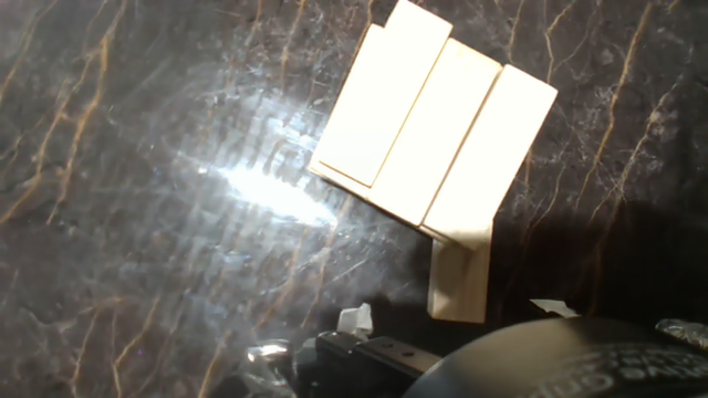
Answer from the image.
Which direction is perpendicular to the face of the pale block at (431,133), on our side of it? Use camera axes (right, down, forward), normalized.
x=0.02, y=-0.03, z=-1.00
